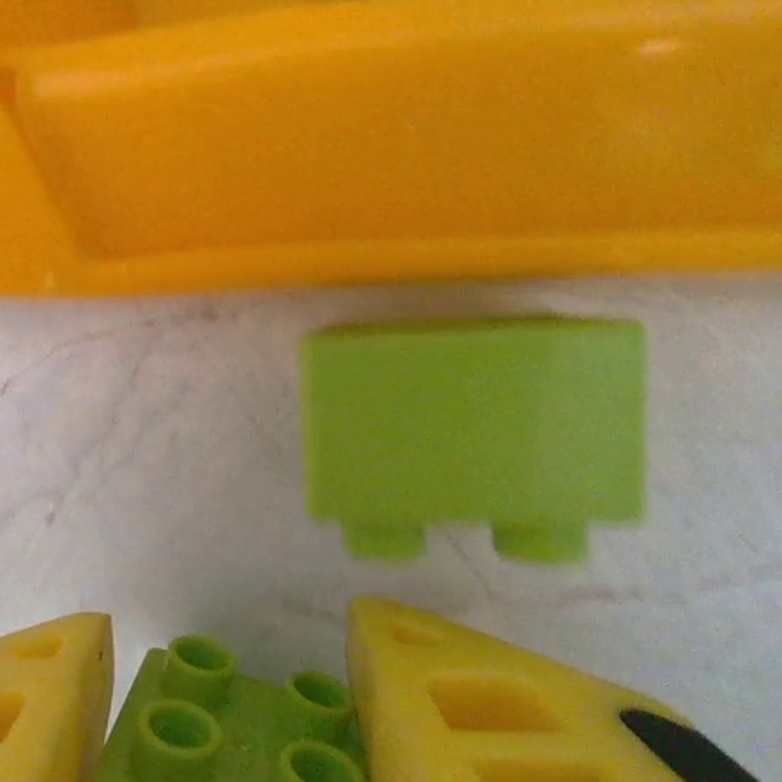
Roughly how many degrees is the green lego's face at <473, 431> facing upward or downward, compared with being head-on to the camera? Down by 10°.
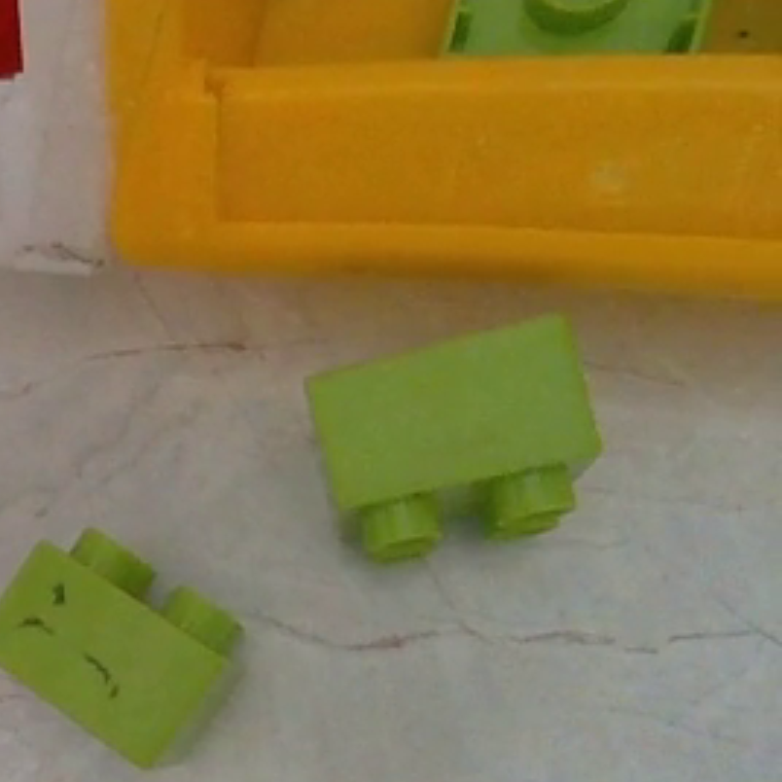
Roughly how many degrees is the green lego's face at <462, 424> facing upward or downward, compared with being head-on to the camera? Up by 12°.
